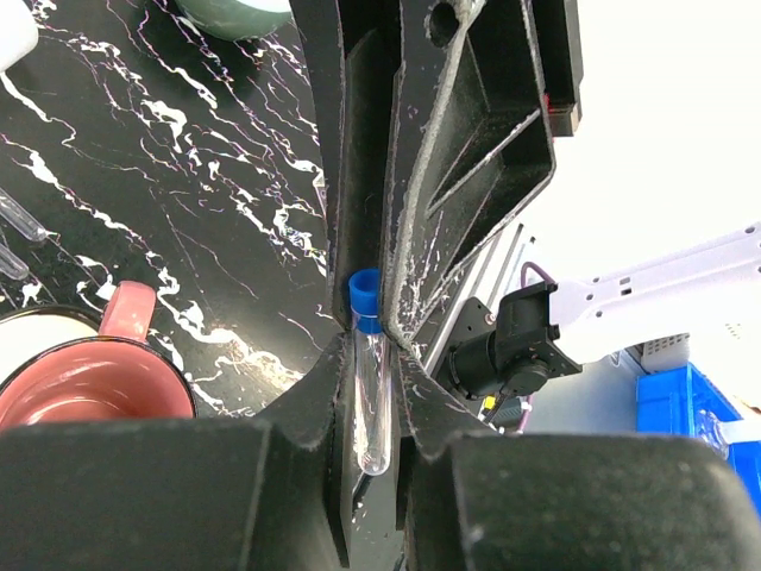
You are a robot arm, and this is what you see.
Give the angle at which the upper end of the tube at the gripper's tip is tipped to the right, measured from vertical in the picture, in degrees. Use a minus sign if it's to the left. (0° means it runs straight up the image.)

-4

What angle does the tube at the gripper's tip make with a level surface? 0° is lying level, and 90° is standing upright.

30°

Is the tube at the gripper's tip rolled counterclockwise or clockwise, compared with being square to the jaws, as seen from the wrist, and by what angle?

5° CCW

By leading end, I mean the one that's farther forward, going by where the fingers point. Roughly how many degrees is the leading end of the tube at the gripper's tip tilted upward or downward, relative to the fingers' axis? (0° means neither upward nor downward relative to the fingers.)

54° up

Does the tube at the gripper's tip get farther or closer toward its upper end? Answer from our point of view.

closer

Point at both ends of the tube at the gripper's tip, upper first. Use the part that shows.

(x=365, y=269) and (x=378, y=475)

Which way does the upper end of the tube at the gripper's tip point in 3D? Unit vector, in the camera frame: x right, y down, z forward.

x=-0.05, y=-0.97, z=-0.23

